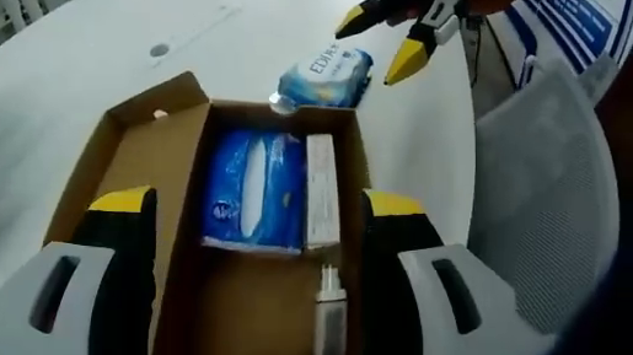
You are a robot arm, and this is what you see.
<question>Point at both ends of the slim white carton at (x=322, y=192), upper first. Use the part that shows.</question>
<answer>(x=320, y=135) and (x=322, y=248)</answer>
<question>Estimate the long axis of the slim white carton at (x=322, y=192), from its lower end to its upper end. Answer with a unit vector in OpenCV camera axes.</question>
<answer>(-0.04, -0.89, 0.46)</answer>
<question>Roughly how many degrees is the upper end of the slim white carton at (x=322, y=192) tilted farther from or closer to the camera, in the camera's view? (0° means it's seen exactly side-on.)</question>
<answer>25° farther</answer>
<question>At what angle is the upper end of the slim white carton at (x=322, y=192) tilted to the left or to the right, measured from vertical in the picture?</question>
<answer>1° left</answer>
